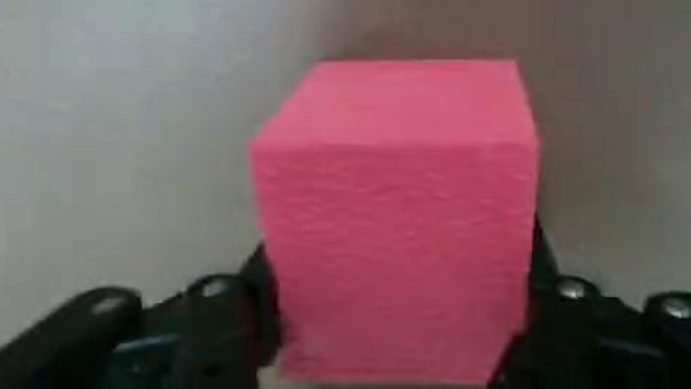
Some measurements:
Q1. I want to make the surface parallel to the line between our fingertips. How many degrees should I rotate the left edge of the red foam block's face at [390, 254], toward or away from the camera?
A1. 0 degrees

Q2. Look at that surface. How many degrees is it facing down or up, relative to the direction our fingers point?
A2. 12 degrees down

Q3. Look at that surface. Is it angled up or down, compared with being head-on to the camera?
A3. Down

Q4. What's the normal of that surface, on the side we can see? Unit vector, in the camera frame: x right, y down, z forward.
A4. (-0.16, 0.55, -0.82)

